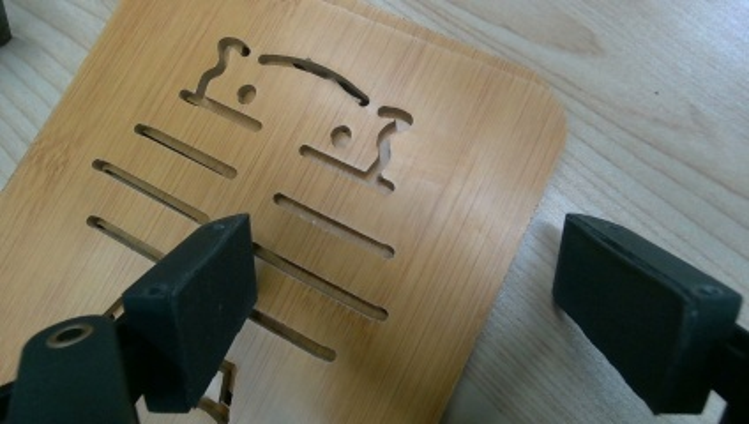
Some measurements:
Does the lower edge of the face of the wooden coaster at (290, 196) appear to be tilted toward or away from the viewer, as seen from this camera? Toward the viewer
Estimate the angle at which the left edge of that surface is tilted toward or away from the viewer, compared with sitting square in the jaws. 6 deg away from the viewer
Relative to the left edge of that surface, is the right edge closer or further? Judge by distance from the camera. Closer
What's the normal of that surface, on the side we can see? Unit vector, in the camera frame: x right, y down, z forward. x=-0.10, y=-0.16, z=-0.98
